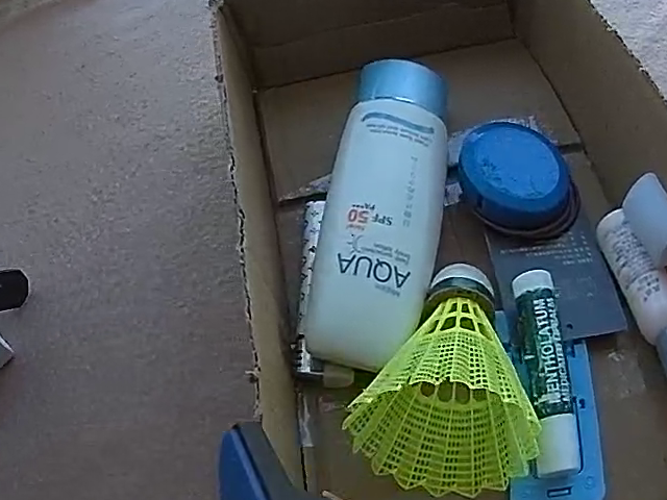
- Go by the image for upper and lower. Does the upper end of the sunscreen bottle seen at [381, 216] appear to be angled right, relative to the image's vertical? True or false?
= True
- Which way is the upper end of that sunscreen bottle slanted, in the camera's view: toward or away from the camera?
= Away from the camera
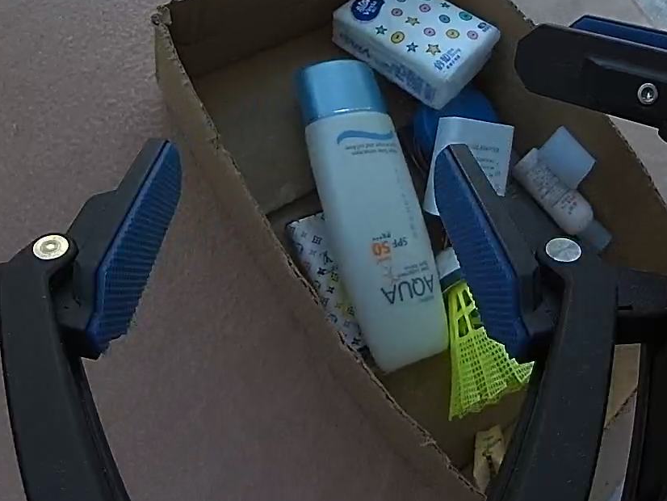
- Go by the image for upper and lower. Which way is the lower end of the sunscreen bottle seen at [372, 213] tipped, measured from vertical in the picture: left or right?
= Right
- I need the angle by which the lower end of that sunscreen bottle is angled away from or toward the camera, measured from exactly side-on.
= 9° toward the camera
